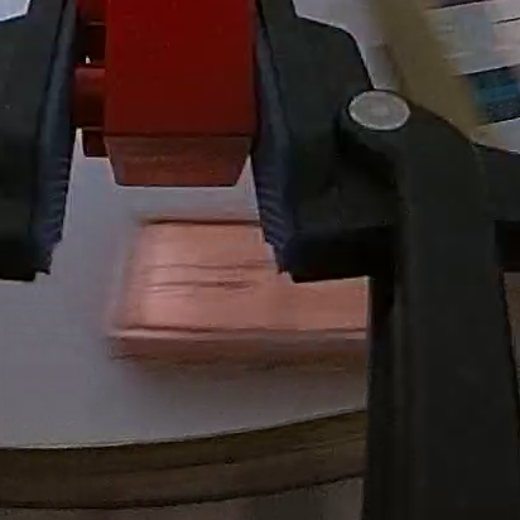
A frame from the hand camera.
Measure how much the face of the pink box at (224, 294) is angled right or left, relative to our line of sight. 3 degrees left
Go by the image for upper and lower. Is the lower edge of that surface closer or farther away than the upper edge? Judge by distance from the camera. Closer
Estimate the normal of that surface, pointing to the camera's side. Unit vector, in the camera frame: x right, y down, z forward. (-0.02, -0.53, -0.84)
